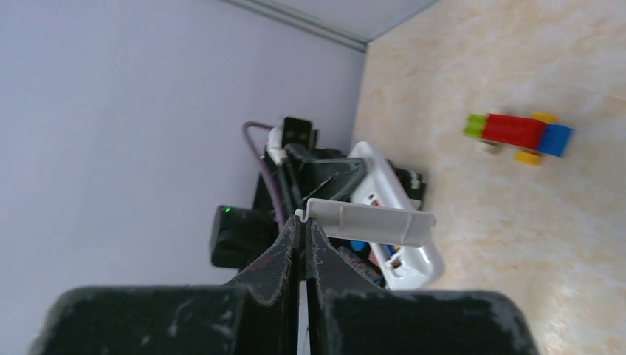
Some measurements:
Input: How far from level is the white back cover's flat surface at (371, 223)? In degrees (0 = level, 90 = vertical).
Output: 66 degrees
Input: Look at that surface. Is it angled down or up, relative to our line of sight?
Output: down
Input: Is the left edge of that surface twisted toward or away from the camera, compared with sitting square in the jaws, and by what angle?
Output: 4 degrees away from the camera
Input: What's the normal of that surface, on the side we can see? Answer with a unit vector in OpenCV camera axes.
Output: (-0.06, 0.17, -0.98)
